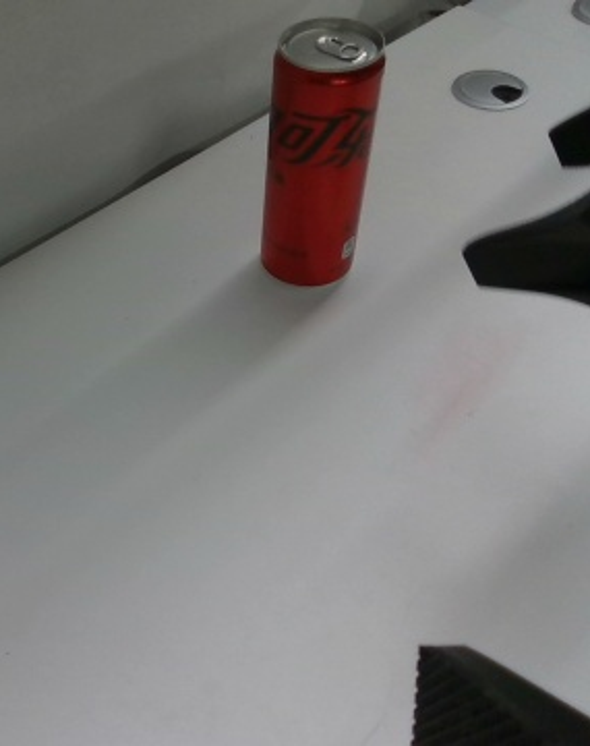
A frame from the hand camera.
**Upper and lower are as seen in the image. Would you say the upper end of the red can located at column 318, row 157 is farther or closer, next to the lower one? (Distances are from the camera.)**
closer

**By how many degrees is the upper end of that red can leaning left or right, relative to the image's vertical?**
right by 7 deg

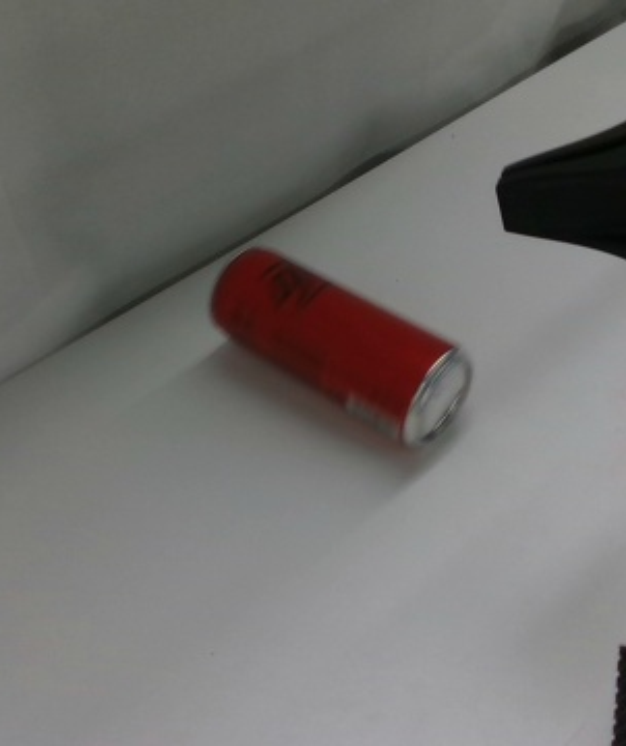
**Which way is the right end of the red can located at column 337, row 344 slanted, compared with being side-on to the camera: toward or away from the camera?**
toward

